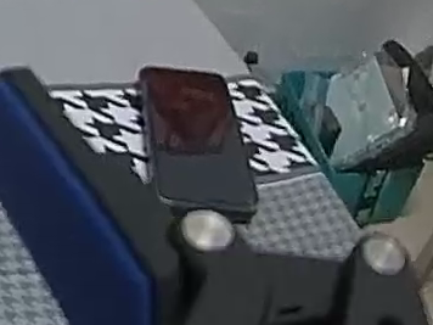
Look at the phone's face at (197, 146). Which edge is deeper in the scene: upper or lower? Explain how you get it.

Normal (right, down, forward): (0.30, -0.76, -0.57)
Result: The upper edge

